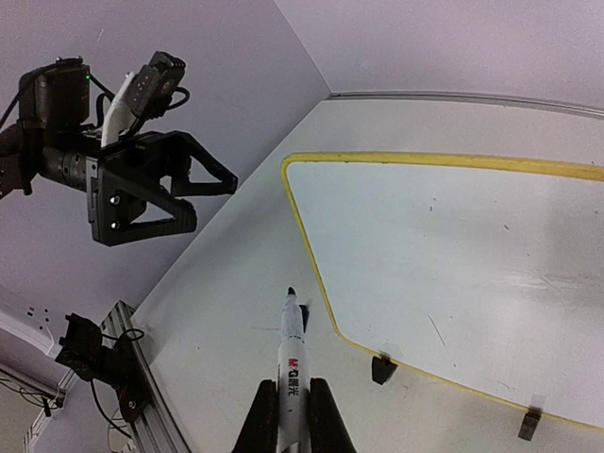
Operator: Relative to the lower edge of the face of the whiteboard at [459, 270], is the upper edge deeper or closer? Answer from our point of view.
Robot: Closer.
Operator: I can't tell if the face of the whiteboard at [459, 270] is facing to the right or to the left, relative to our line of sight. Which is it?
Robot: Left.
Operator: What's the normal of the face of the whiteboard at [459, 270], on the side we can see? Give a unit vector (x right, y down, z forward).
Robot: (-0.62, 0.53, -0.57)
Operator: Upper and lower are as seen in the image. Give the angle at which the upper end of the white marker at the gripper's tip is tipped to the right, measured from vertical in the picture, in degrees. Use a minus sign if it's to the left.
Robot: 0
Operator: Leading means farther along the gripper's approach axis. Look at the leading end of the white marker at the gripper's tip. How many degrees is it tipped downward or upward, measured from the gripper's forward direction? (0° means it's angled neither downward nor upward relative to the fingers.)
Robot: Down by 3 degrees.
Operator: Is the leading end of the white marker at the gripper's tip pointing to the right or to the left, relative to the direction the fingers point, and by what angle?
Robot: 0 degrees.
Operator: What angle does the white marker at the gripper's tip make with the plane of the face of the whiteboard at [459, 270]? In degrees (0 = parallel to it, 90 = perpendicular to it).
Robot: 46 degrees.
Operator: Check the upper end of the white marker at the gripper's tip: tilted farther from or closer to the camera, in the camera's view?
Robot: Farther.
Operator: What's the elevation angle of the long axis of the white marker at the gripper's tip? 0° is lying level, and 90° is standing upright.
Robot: 19 degrees.
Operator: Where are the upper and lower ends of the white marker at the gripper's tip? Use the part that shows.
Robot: [293, 288] and [294, 452]
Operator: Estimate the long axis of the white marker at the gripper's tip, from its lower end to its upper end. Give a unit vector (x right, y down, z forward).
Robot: (-0.03, -0.39, 0.92)
